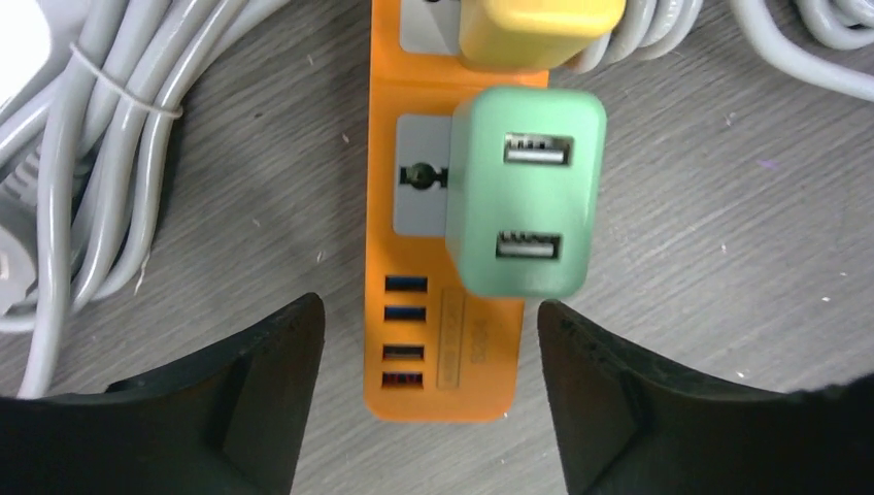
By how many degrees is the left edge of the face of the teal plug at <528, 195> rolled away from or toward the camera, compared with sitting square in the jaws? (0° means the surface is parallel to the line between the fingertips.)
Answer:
0°
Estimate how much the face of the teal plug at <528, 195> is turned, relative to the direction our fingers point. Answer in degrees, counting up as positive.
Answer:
37
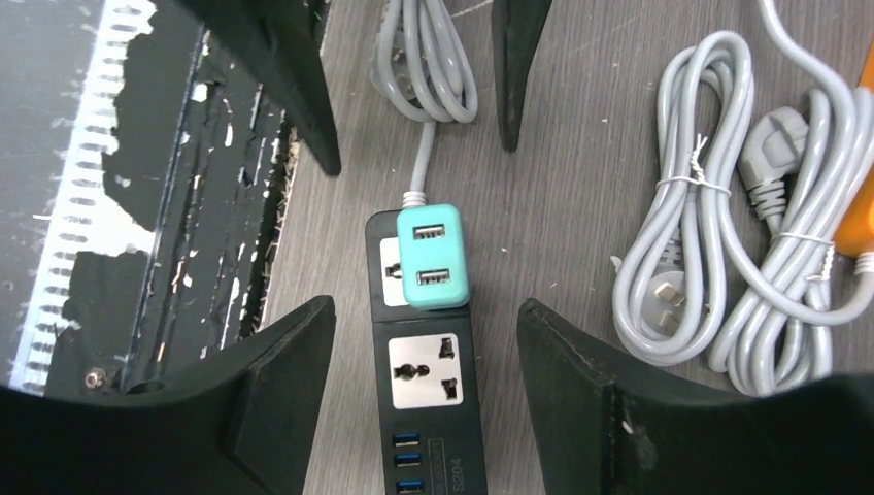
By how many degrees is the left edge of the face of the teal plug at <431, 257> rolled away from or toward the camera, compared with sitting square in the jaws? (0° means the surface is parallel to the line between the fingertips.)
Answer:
away by 4°
